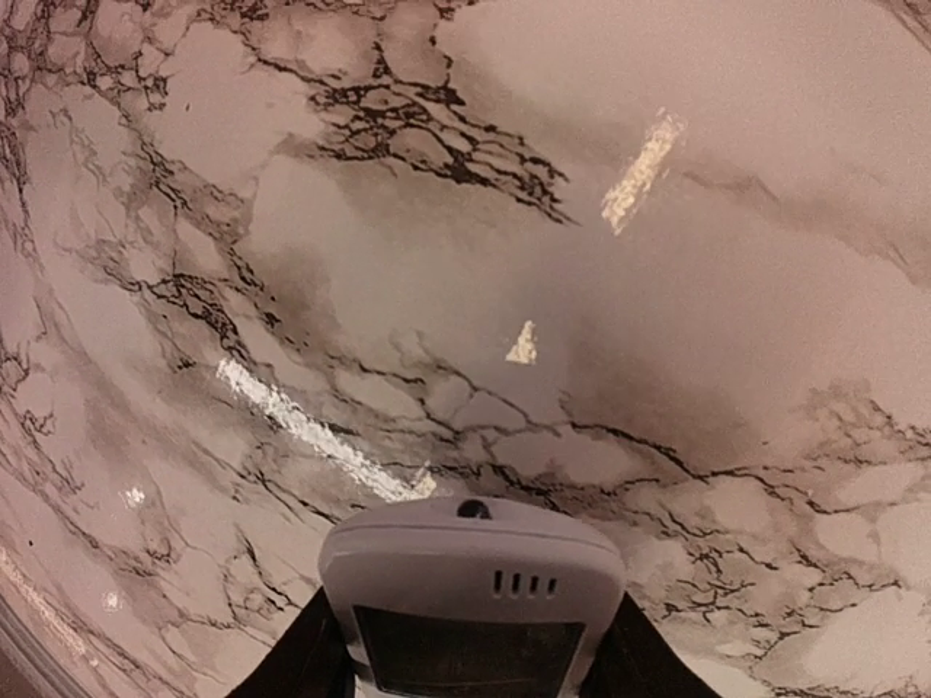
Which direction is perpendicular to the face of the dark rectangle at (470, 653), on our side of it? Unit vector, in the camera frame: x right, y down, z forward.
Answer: (-0.08, 0.39, -0.92)
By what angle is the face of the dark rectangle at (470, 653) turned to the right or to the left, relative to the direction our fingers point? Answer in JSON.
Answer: {"direction": "left", "degrees": 6}
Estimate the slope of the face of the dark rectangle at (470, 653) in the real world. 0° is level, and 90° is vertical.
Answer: 14 degrees.
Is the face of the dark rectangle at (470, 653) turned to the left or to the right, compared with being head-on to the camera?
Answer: Left.
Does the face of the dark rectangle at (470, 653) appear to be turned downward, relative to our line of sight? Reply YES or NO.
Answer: YES
